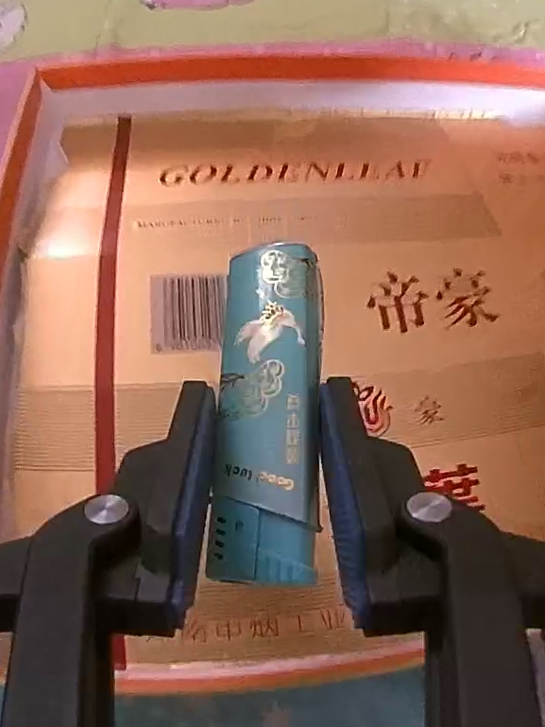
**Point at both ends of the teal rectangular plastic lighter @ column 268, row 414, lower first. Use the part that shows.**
column 261, row 583 and column 274, row 243

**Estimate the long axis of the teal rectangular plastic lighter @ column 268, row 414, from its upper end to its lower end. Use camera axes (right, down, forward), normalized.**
(-0.03, 0.93, -0.38)

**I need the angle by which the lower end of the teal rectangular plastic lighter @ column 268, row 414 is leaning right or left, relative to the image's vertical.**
2 deg left

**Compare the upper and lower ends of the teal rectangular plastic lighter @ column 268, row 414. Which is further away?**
Upper

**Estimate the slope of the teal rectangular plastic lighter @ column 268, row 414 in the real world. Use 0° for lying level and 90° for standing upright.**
5 deg

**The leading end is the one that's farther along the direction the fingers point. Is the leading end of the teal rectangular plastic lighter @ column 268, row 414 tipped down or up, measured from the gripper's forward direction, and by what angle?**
41 deg up

